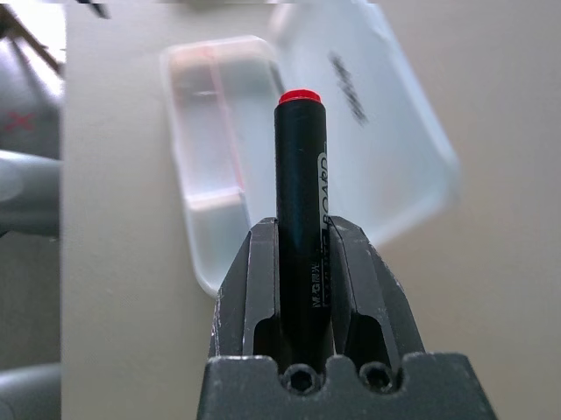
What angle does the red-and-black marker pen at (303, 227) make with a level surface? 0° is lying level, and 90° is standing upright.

16°.

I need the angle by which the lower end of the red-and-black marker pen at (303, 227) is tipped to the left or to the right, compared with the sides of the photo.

Right by 2°.

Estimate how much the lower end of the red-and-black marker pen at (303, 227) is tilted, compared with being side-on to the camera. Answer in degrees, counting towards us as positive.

5

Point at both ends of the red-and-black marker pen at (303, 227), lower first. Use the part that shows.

(308, 370) and (299, 89)

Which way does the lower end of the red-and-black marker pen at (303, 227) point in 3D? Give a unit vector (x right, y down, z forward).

x=0.02, y=0.99, z=-0.13

